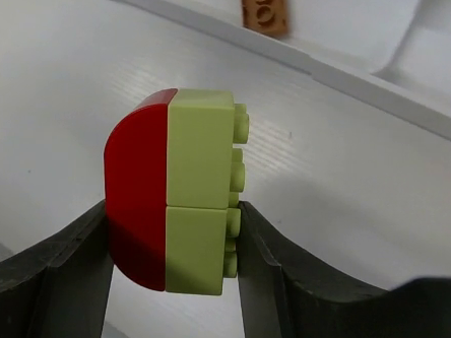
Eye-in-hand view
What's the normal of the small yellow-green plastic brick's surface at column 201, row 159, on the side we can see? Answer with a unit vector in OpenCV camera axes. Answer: (0.01, 0.30, -0.95)
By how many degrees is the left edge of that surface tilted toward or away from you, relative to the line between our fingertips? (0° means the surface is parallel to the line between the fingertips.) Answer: 4° away
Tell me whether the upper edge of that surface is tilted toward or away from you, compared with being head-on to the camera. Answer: toward
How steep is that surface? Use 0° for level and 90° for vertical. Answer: 26°
